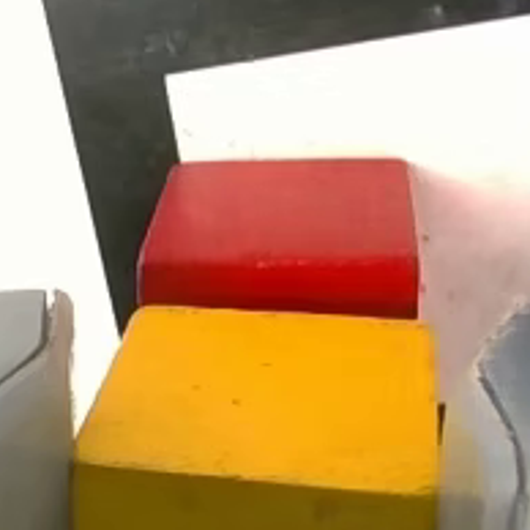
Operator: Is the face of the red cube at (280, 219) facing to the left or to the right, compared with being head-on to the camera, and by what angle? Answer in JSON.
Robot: {"direction": "left", "degrees": 2}
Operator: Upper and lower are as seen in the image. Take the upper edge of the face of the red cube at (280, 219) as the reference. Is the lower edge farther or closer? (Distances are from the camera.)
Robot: closer
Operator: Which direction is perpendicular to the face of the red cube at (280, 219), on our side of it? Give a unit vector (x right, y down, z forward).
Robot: (-0.02, -0.89, -0.45)
